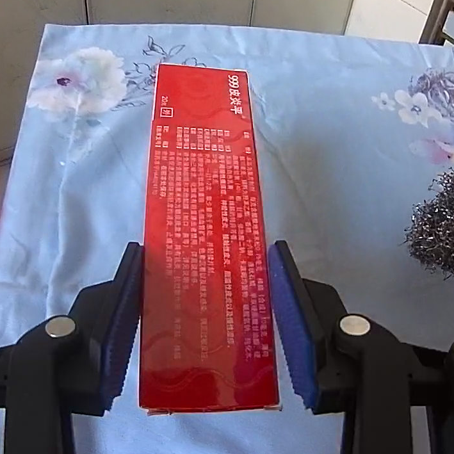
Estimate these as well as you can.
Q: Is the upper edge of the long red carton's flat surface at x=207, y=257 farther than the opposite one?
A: Yes.
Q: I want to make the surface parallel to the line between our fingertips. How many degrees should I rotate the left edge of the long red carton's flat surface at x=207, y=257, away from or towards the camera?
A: Turn it 8° away from the camera.
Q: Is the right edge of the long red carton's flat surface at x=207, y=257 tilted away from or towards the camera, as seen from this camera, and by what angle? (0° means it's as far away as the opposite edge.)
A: 9° away from the camera.
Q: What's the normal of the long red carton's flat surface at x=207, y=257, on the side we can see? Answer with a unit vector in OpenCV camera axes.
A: [0.18, -0.43, -0.88]
